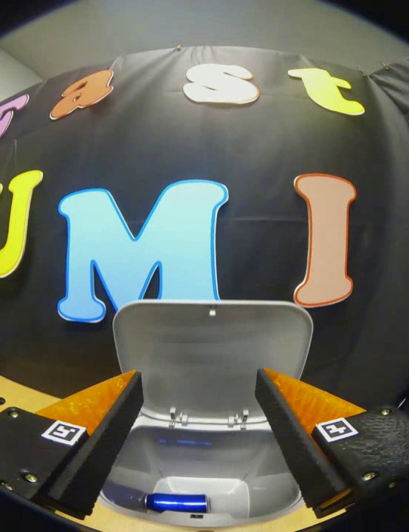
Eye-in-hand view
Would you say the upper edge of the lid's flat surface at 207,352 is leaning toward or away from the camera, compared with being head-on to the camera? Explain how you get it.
Normal (right, down, forward): (-0.05, 0.18, -0.98)
Result: toward the camera

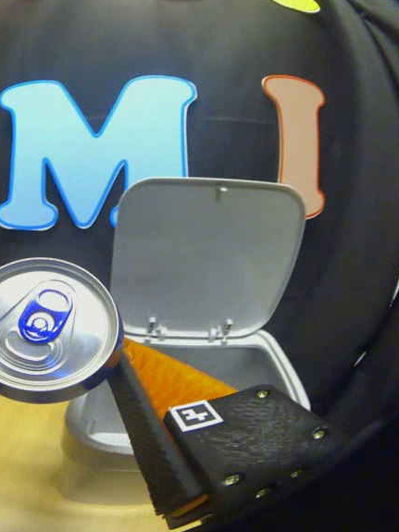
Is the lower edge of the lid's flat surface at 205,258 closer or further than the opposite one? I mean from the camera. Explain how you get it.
Normal (right, down, forward): (0.19, 0.42, -0.89)
Result: further

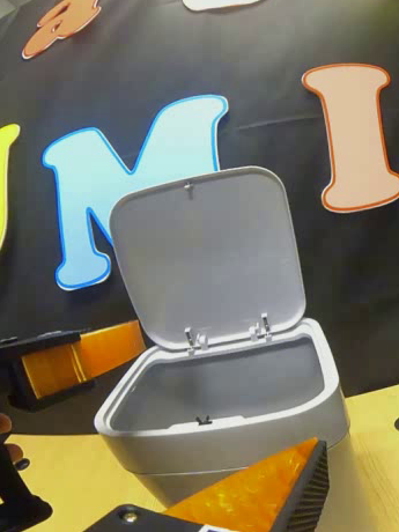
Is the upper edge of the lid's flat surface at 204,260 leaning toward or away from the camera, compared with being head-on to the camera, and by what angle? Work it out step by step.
Normal (right, down, forward): (-0.15, 0.23, -0.96)
Result: toward the camera by 12°

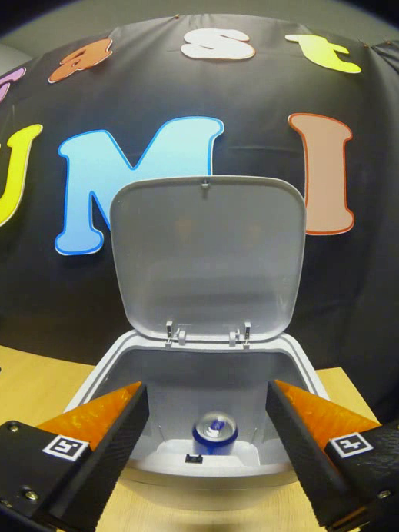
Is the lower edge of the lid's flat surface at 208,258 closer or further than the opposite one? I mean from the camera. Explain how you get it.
Normal (right, down, forward): (-0.05, 0.30, -0.95)
Result: further

